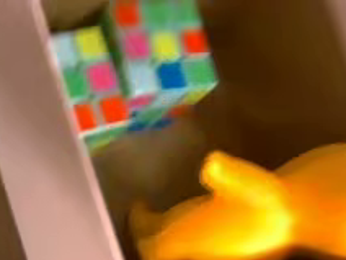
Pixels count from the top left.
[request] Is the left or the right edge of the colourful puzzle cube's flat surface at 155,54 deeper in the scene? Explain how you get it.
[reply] Normal (right, down, forward): (0.52, -0.38, -0.76)
Result: right
